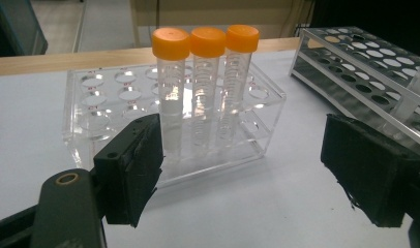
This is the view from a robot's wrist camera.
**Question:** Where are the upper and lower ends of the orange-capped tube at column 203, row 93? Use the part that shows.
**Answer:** column 209, row 27 and column 198, row 155

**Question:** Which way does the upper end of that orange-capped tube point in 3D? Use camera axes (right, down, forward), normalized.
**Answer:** x=0.08, y=-0.74, z=-0.67

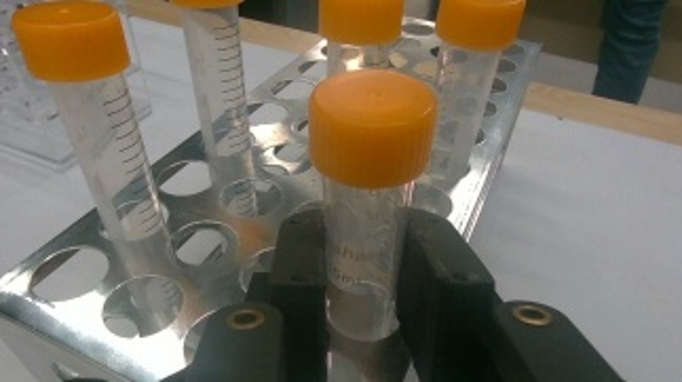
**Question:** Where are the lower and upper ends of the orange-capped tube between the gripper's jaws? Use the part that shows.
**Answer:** column 362, row 339 and column 372, row 70

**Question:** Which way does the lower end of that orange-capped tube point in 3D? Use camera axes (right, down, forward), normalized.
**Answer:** x=0.02, y=0.74, z=0.68

